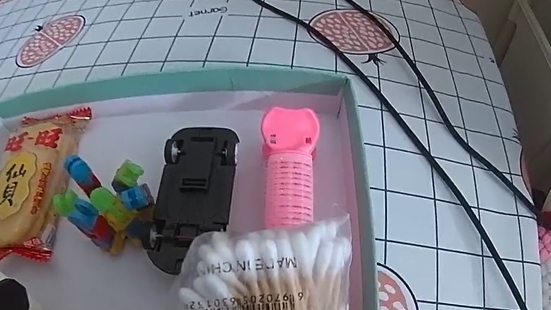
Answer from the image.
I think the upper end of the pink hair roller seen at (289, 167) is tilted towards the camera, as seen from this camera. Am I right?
no
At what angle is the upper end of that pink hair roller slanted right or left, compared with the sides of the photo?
right by 1°
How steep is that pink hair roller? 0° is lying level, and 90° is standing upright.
4°
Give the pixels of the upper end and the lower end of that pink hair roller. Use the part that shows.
(290, 107) and (288, 228)
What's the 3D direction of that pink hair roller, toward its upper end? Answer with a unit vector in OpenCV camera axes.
(0.03, -0.87, 0.50)
